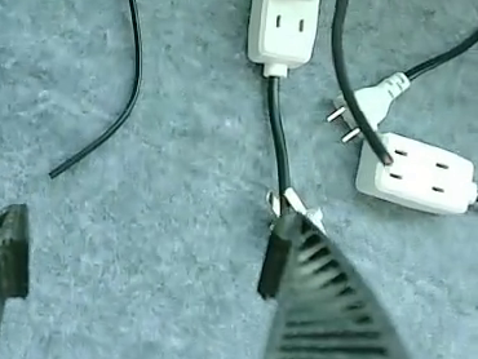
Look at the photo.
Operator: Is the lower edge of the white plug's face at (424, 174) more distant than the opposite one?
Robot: no
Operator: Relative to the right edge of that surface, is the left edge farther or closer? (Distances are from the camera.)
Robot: closer
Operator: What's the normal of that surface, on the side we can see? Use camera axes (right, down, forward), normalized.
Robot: x=0.33, y=-0.18, z=-0.93
